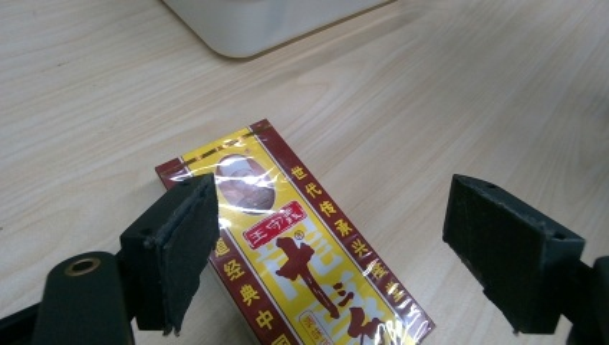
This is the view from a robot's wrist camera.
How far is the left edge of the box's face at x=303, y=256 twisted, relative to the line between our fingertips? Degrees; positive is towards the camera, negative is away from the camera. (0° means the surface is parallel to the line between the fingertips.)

10

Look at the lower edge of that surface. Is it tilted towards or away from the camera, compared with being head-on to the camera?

Towards

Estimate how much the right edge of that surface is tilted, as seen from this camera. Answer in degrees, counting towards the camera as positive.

-11

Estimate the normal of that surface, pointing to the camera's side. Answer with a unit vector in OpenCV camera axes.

x=0.18, y=-0.53, z=-0.83

